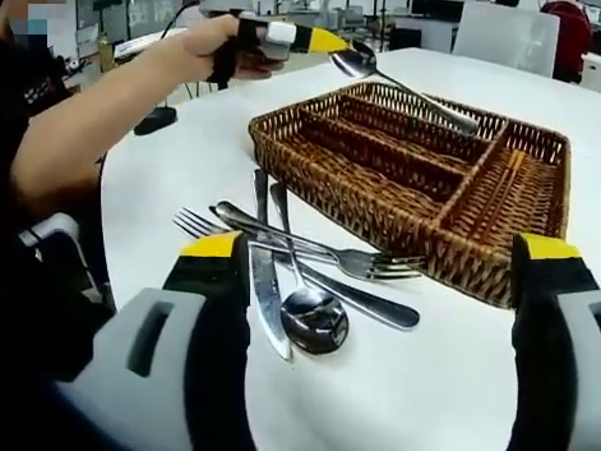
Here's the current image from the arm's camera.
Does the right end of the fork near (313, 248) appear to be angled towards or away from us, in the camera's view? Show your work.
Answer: Ends: right (420, 275); left (211, 205)
Axis, left to right (right, down, forward): (0.87, 0.28, -0.42)
Result: towards
